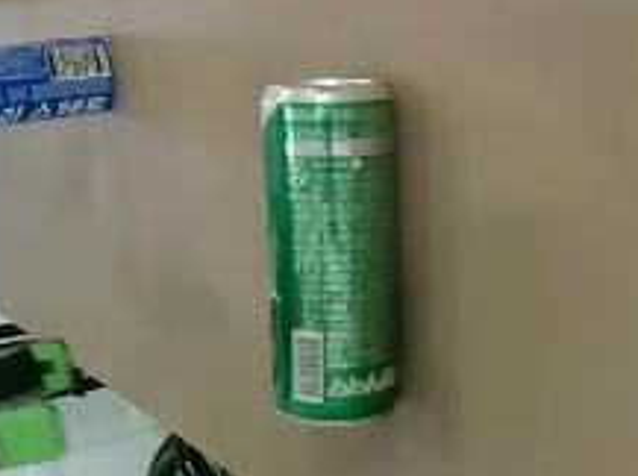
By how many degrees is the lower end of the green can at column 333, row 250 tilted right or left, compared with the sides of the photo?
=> 4° right.
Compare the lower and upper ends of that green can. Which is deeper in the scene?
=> Lower.
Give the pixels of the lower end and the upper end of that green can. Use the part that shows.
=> column 342, row 421 and column 317, row 80
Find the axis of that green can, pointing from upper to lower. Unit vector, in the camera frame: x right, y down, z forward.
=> [0.07, 0.98, 0.20]
